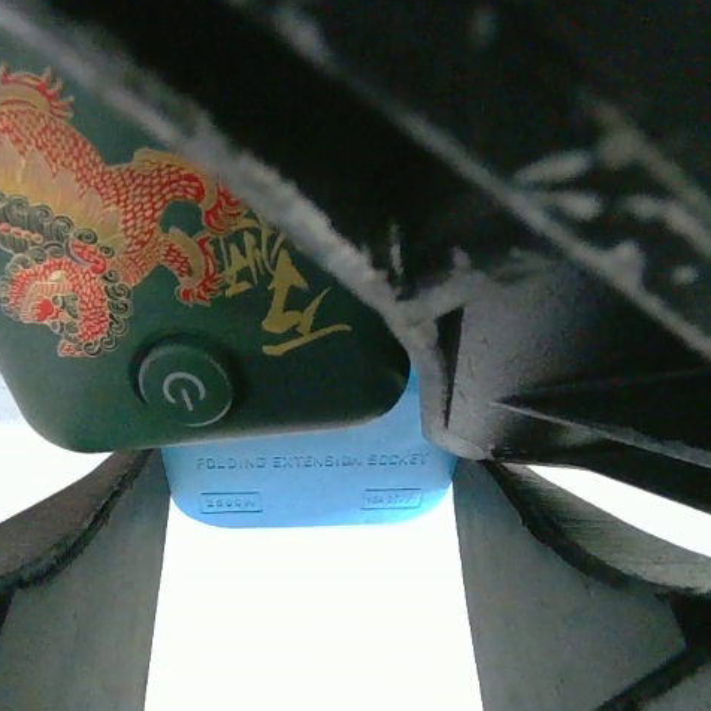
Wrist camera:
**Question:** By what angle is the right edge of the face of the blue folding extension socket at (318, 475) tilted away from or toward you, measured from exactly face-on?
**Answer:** away from me by 4°

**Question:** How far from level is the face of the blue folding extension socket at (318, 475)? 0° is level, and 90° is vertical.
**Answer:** 7°

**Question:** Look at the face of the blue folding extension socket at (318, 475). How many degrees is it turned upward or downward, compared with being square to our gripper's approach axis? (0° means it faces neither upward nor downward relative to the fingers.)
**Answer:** upward by 15°

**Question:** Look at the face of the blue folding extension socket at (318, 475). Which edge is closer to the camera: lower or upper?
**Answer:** the upper edge

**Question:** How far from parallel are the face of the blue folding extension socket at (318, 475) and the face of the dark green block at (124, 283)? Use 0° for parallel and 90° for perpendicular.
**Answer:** 6°

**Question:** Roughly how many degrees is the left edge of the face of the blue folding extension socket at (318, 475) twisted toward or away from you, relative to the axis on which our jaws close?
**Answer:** toward me by 4°

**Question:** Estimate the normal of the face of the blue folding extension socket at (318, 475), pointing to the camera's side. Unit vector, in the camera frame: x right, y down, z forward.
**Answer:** (0.10, 0.58, -0.81)

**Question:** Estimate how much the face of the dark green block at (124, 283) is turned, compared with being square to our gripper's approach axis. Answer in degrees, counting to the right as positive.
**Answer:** -1

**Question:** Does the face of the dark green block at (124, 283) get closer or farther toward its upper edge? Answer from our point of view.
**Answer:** closer

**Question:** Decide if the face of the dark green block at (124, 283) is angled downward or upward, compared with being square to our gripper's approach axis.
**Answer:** upward

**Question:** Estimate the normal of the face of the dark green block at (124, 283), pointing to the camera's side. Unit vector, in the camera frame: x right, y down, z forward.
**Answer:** (0.03, 0.53, -0.85)

